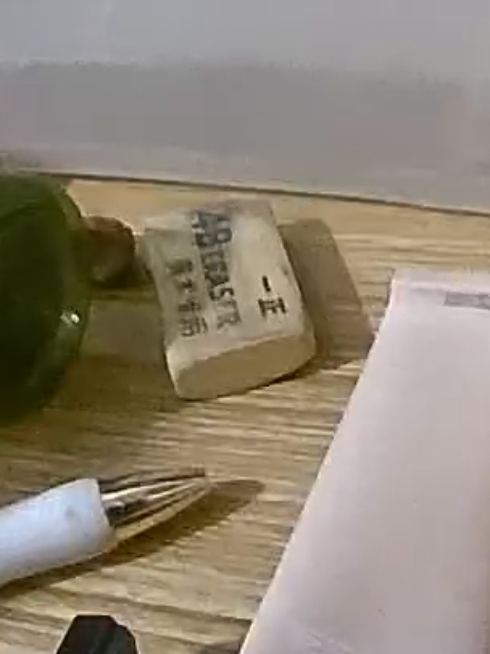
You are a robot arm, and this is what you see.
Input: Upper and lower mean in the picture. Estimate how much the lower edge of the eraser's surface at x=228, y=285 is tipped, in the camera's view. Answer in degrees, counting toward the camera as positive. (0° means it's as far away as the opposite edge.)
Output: 46
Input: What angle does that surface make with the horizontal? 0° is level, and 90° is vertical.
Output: 2 degrees
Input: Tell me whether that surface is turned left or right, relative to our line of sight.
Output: Left
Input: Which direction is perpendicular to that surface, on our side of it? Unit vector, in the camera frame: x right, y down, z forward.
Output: x=-0.15, y=-0.68, z=-0.72
